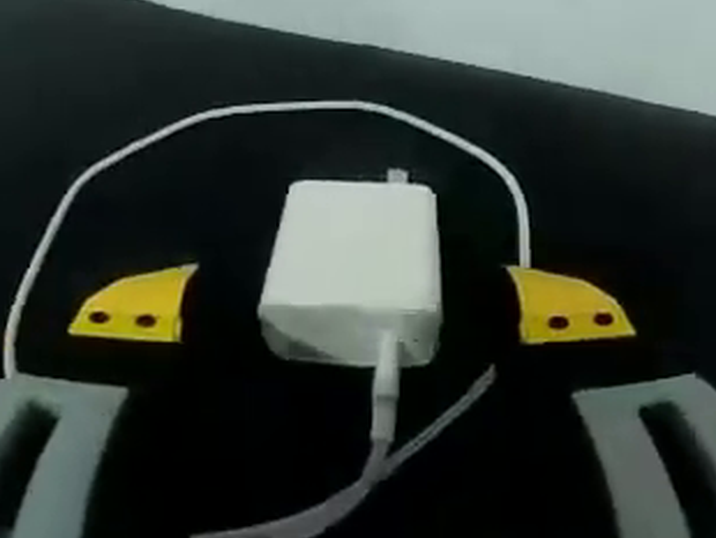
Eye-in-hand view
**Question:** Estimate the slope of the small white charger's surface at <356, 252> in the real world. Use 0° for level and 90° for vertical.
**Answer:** 3 degrees

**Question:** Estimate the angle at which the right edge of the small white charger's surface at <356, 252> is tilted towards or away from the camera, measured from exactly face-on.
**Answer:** Towards by 2 degrees

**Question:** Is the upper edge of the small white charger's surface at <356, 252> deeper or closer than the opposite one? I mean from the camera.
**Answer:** Deeper

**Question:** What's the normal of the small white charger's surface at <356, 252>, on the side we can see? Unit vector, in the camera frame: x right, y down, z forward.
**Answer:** x=-0.03, y=-0.56, z=-0.83

